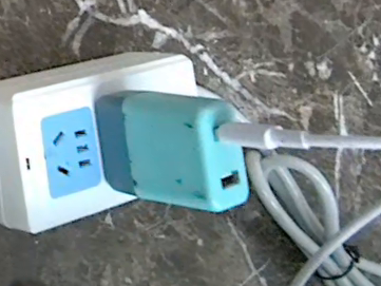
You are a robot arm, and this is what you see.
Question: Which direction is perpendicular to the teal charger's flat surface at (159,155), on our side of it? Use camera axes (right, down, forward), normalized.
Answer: [-0.50, 0.21, -0.84]

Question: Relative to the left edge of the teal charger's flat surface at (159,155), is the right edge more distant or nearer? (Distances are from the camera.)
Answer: Nearer

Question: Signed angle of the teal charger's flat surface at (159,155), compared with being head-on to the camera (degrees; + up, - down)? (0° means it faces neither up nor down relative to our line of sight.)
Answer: -15

